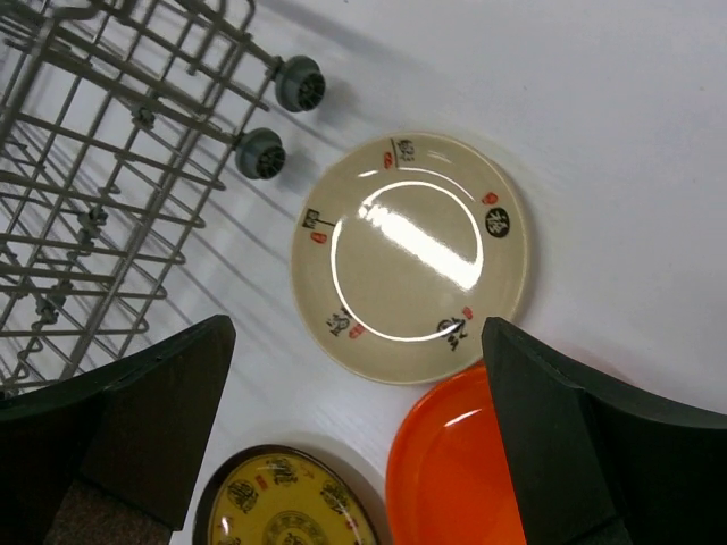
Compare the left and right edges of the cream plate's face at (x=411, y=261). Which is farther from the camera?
Left

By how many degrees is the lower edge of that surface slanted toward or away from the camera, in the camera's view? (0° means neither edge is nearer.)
5 deg toward

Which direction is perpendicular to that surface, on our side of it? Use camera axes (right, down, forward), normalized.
(-0.42, -0.06, -0.91)

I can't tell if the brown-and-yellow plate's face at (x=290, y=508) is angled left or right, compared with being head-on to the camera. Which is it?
Left

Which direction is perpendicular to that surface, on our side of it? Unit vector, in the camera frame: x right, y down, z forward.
(-0.43, -0.06, -0.90)

